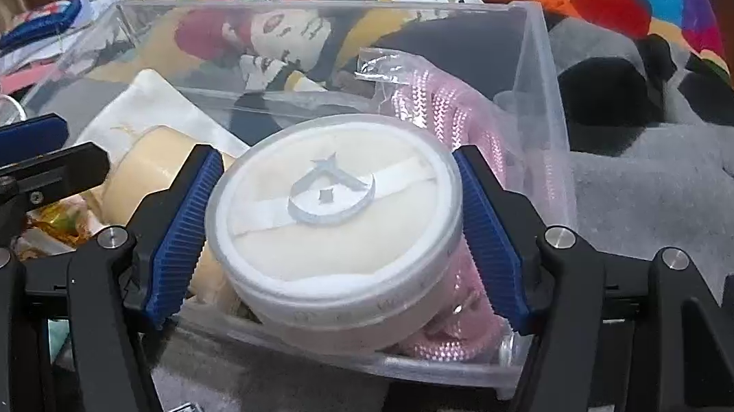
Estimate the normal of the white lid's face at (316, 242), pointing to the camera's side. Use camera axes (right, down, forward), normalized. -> [-0.08, -0.58, -0.81]
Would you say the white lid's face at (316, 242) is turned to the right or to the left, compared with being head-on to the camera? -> To the left
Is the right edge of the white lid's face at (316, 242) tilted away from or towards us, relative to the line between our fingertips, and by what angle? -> 8 degrees towards us
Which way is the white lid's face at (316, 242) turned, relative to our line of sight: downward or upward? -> Upward
